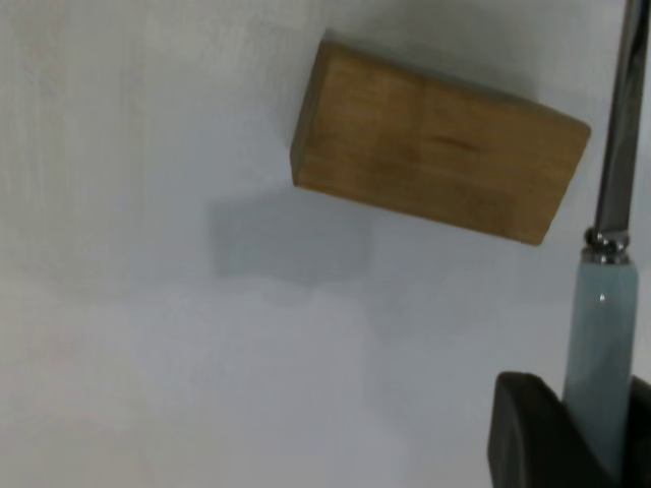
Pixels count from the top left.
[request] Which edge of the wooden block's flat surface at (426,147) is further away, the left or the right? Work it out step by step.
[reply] Normal (right, down, forward): (0.10, 0.34, -0.94)
Result: Right
